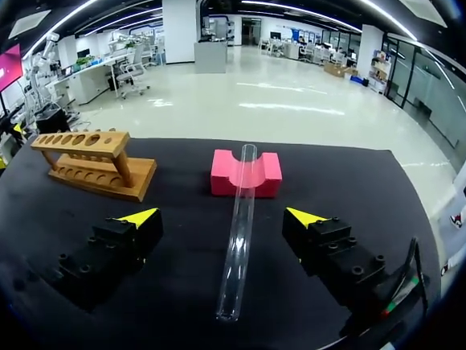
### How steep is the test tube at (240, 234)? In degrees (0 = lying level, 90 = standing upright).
10 degrees

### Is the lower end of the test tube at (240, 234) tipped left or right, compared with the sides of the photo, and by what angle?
left by 7 degrees

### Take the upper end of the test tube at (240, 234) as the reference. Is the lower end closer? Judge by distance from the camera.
yes

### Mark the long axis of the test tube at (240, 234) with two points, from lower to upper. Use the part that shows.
(227, 321) and (249, 144)

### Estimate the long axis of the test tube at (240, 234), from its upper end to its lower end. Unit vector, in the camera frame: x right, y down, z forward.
x=-0.12, y=0.83, z=-0.54

